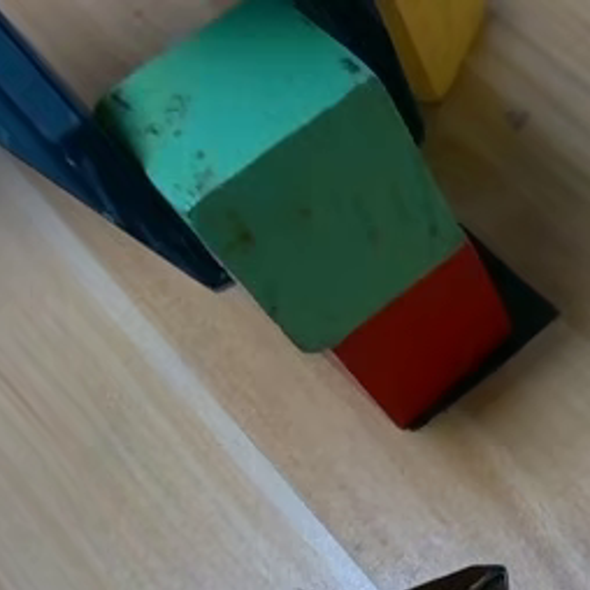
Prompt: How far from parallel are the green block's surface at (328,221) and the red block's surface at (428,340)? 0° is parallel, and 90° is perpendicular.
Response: 4 deg.

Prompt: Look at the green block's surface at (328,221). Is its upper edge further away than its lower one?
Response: Nope.

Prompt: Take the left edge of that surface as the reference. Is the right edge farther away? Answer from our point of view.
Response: Yep.

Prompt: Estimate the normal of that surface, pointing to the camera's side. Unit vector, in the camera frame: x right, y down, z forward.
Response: x=0.43, y=0.51, z=-0.75

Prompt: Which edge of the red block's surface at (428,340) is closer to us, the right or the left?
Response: Left.

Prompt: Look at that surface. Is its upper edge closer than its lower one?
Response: Yep.

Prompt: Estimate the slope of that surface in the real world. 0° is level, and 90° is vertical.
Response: 89 deg.

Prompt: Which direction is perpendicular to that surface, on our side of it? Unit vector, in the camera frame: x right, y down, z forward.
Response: x=0.49, y=0.48, z=-0.73

